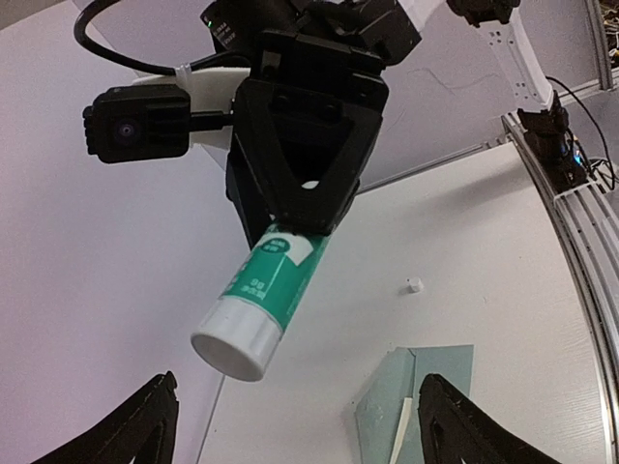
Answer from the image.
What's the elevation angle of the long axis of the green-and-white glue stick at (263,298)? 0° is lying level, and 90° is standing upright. 10°.
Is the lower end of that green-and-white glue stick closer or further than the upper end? Closer.
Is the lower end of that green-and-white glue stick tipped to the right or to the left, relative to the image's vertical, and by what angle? To the left by 31°.
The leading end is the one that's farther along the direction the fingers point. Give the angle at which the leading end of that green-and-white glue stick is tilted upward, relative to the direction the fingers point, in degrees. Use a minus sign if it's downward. 16
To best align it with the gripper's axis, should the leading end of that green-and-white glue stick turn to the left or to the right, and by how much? Turn it to the left by 23°.
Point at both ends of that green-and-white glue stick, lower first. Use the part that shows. (219,370) and (307,225)
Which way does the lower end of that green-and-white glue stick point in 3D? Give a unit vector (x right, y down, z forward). (-0.37, 0.62, -0.69)
